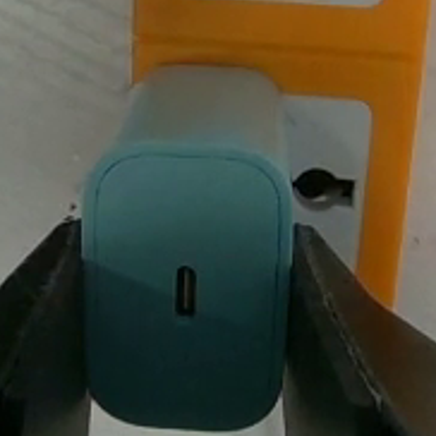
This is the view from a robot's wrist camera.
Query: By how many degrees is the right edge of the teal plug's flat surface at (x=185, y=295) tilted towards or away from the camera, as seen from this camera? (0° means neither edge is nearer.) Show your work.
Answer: Normal (right, down, forward): [-0.05, 0.34, -0.94]
Result: Towards by 5°
